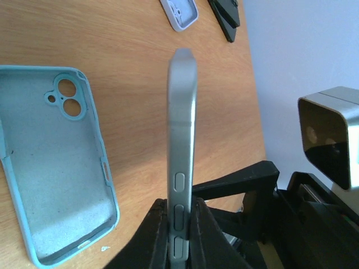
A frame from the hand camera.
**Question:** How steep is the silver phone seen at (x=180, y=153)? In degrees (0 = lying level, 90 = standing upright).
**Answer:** 17°

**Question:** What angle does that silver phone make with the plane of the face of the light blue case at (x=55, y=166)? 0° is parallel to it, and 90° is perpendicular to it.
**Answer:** 17°

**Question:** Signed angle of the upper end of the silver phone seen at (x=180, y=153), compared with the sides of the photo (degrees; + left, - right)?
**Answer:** -1

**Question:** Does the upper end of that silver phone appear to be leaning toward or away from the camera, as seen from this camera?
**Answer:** Toward the camera

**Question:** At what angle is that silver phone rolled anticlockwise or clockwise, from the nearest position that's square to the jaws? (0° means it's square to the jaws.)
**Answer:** Clockwise by 1°

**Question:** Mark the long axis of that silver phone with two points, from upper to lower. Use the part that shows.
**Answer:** (x=182, y=48) and (x=178, y=268)

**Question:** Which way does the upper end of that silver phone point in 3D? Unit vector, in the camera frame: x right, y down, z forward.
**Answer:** (0.02, -0.95, -0.31)

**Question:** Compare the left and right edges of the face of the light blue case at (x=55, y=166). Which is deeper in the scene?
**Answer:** The right edge

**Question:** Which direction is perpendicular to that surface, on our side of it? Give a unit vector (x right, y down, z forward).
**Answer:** (0.78, -0.09, -0.62)

